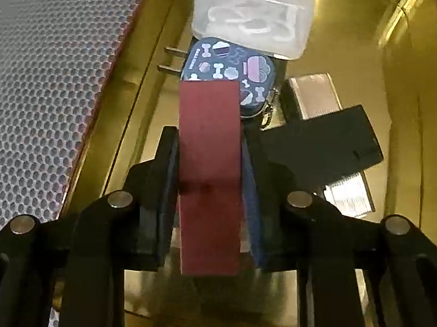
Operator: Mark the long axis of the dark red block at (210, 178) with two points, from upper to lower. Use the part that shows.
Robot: (207, 80) and (213, 275)
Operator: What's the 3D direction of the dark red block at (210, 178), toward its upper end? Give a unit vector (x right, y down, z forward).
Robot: x=-0.03, y=-1.00, z=-0.07
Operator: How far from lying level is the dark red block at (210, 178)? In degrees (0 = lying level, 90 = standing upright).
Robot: 20°
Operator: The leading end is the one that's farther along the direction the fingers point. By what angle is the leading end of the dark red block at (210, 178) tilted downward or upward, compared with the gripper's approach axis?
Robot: 58° upward
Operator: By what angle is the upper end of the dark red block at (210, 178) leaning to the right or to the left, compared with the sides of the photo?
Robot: 2° to the left
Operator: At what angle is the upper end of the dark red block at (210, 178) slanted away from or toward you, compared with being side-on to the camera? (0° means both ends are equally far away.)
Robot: 7° toward me
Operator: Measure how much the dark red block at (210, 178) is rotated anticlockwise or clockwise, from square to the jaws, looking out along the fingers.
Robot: 2° anticlockwise
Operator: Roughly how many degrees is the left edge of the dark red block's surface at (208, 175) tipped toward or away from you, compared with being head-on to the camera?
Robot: 0°
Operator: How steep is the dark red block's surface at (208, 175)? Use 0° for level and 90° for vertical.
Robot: 20°
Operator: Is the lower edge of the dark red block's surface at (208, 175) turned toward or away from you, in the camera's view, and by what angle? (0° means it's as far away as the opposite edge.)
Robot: 6° away from me
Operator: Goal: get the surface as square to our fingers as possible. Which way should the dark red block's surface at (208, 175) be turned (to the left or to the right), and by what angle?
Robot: 0°
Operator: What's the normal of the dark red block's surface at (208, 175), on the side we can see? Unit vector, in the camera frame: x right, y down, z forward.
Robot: x=0.04, y=0.07, z=-1.00
